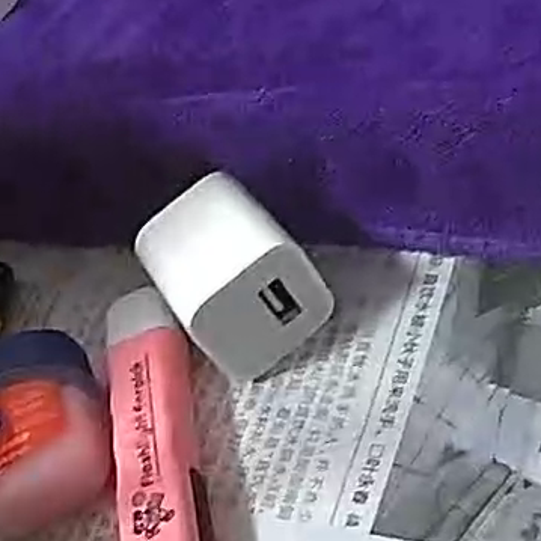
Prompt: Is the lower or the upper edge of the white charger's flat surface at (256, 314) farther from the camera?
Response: The lower edge.

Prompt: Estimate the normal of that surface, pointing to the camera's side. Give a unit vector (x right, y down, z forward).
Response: x=0.43, y=0.53, z=-0.73

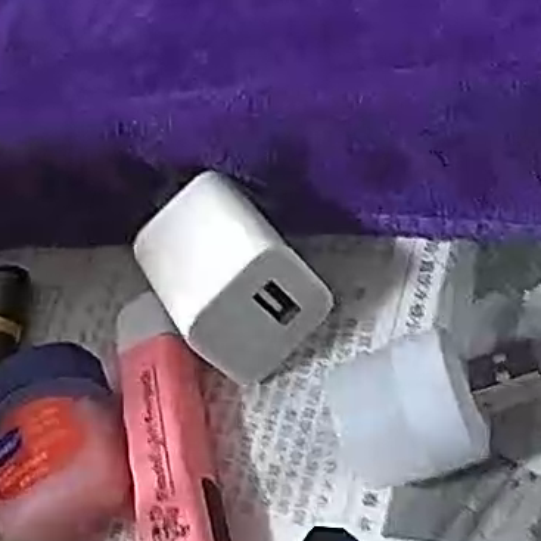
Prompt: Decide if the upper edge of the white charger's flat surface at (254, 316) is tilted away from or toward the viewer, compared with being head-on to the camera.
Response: Toward the viewer.

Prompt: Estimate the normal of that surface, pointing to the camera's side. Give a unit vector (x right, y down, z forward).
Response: x=0.42, y=0.54, z=-0.73

